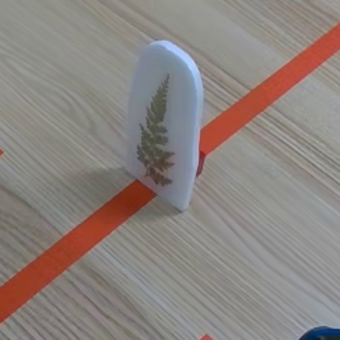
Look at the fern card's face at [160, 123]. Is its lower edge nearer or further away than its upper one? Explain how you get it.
Normal (right, down, forward): x=-0.63, y=0.54, z=-0.56
Result: further away

